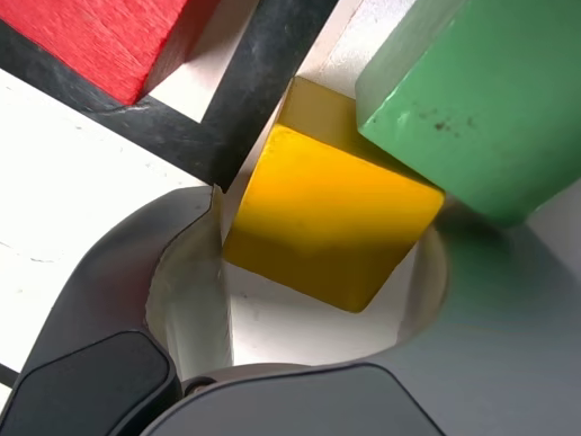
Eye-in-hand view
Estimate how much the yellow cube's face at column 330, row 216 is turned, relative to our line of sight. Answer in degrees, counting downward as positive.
30
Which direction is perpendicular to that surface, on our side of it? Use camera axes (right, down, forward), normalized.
(-0.19, 0.50, -0.84)
